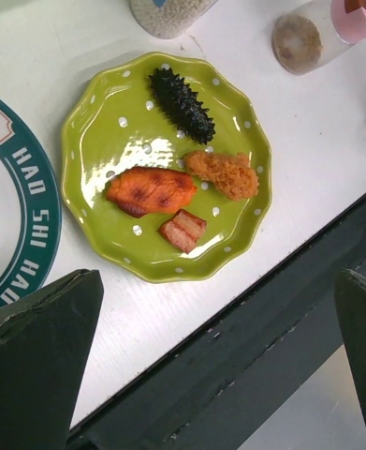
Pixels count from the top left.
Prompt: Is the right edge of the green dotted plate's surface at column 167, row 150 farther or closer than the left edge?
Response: farther

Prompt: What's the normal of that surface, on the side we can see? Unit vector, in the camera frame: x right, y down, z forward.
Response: [0.41, 0.02, -0.91]

